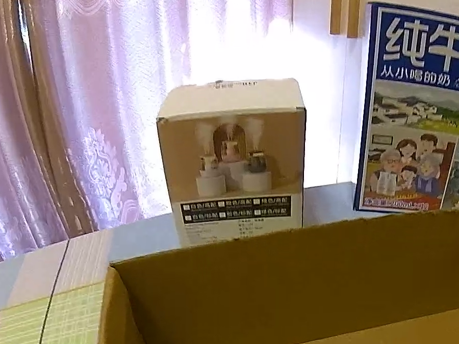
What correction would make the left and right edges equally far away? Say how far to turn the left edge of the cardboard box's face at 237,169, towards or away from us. turn it towards us by 1 deg
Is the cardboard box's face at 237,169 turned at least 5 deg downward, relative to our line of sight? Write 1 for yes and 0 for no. 1
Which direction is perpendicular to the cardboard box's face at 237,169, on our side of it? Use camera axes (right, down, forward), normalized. [-0.03, 0.44, -0.90]
